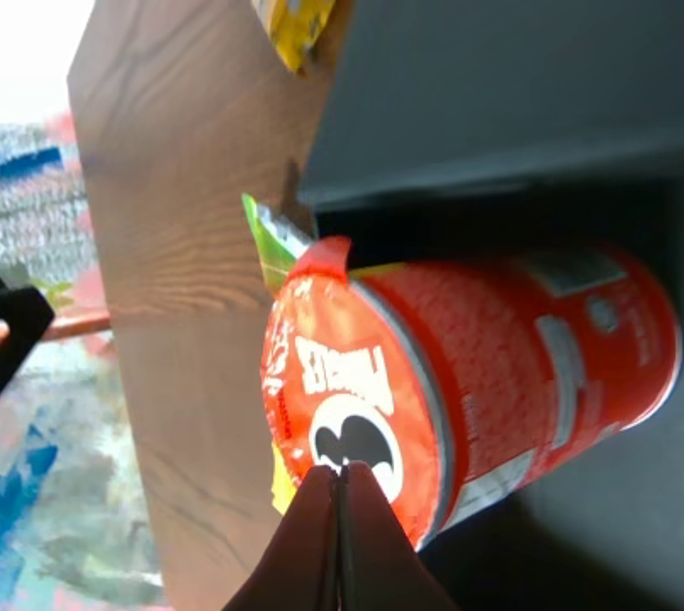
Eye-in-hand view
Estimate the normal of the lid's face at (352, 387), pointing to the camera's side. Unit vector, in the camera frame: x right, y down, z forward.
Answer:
x=-0.78, y=0.21, z=-0.59
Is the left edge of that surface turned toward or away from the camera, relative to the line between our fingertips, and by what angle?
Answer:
away by 52°
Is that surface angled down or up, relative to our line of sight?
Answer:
down
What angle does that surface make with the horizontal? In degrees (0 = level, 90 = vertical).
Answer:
3°
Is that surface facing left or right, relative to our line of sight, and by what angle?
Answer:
left by 54°
